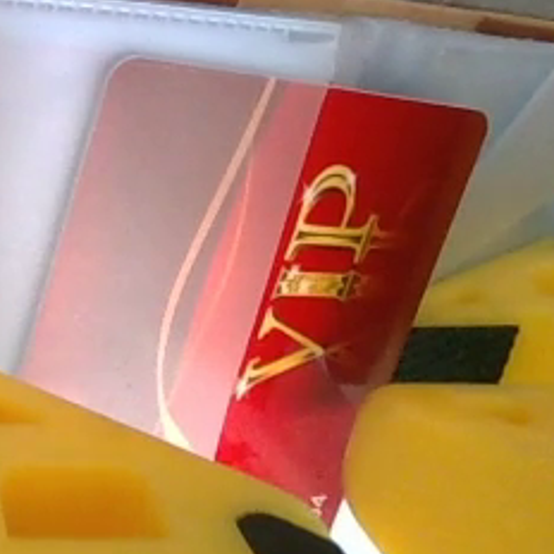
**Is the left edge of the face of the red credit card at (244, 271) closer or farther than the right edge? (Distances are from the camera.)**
closer

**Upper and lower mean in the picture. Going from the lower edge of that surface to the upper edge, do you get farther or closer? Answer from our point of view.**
closer

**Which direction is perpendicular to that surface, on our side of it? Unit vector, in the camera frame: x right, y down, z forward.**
[0.59, 0.45, -0.67]

